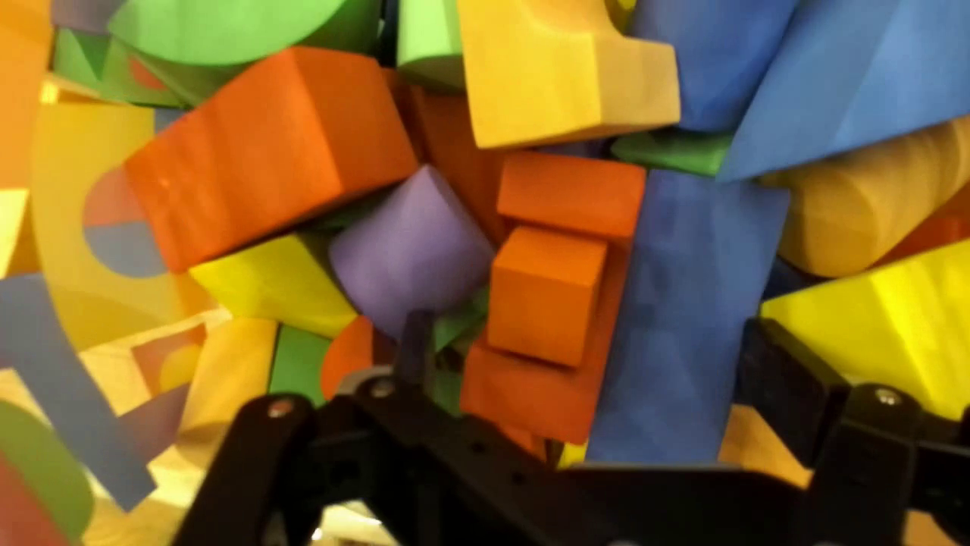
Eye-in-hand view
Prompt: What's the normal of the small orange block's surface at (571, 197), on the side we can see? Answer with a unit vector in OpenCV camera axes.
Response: (-0.29, 0.05, -0.96)

